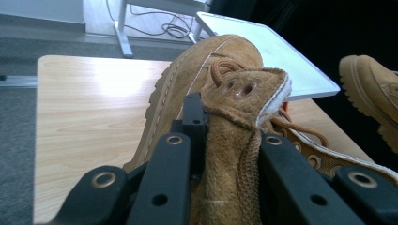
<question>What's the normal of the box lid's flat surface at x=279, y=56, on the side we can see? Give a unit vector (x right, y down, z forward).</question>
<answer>(0.36, -0.66, -0.65)</answer>
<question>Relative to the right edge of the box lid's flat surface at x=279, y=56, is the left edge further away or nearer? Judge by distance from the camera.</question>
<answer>nearer</answer>
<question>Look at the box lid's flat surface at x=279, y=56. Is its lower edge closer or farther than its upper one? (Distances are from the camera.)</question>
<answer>closer</answer>
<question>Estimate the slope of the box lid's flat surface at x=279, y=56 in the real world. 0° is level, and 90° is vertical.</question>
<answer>1 degree</answer>
